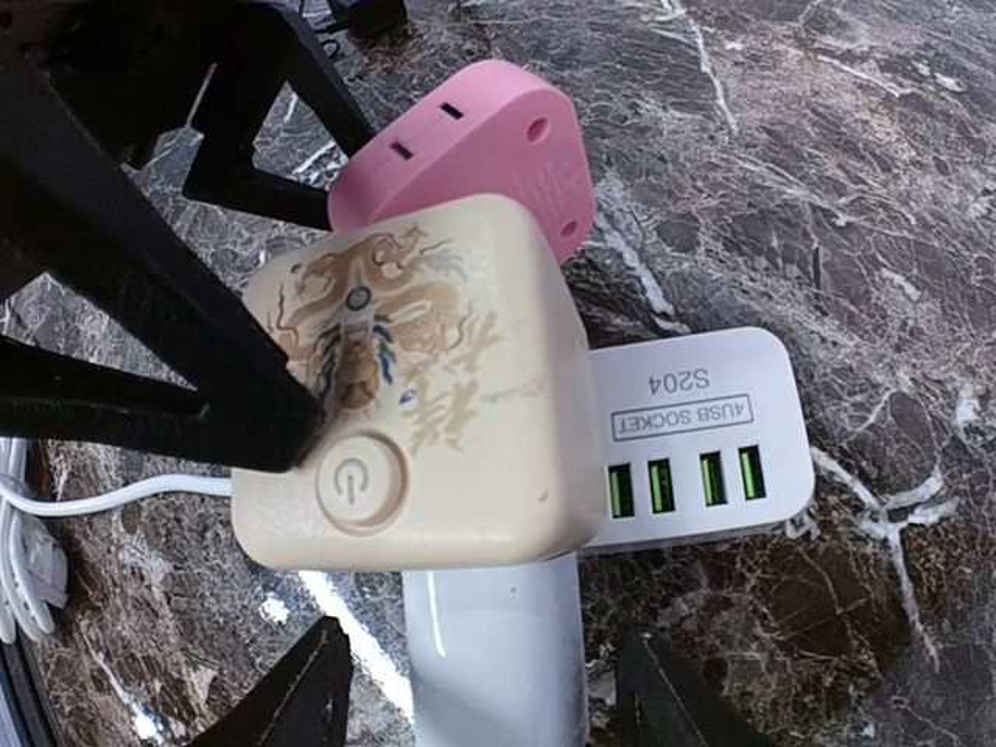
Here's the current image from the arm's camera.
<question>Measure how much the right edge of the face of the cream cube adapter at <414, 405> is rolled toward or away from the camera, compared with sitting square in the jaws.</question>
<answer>17 degrees toward</answer>
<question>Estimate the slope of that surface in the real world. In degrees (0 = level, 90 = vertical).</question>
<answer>6 degrees</answer>
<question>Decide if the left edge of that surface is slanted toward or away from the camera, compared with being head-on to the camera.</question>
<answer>away</answer>
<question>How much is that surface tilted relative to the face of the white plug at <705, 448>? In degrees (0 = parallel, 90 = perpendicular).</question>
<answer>4 degrees</answer>
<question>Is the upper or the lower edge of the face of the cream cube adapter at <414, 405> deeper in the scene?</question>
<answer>upper</answer>
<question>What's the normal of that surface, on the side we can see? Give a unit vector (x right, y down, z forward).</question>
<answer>x=-0.28, y=-0.27, z=-0.92</answer>
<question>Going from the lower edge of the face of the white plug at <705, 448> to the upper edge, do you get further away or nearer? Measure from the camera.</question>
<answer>further away</answer>
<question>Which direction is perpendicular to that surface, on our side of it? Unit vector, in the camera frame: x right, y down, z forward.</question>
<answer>x=-0.28, y=-0.34, z=-0.90</answer>
